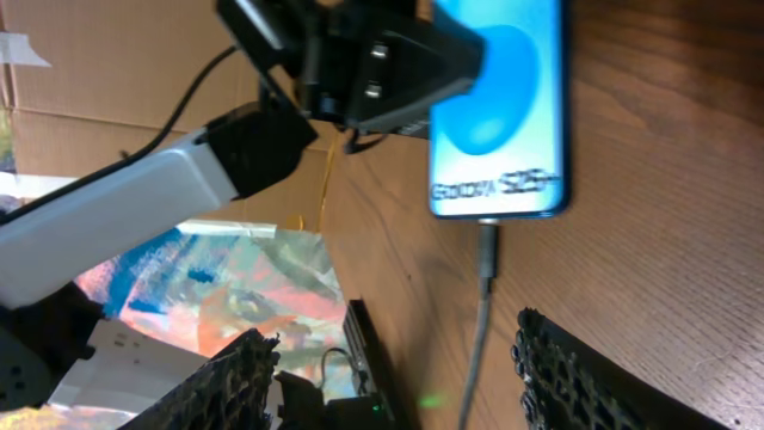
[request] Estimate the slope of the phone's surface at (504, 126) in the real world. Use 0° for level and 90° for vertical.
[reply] 10 degrees
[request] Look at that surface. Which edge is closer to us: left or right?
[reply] Right
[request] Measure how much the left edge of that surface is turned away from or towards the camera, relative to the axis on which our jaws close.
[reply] 58 degrees away
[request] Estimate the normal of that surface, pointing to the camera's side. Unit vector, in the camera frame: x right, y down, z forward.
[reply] (-0.85, -0.02, -0.53)
